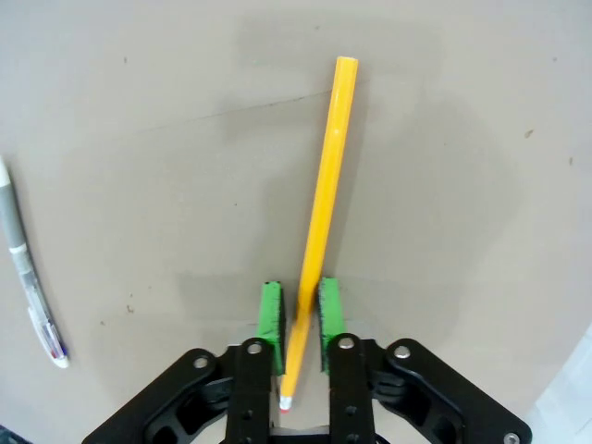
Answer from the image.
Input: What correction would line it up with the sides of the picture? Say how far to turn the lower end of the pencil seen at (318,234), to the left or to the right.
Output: turn it 10° right
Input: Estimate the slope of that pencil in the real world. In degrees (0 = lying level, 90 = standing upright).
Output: 1°
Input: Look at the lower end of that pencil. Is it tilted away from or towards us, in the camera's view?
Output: away
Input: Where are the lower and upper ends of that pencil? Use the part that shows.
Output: (284,411) and (348,57)
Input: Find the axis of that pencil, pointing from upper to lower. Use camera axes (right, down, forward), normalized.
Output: (-0.14, 0.91, 0.38)
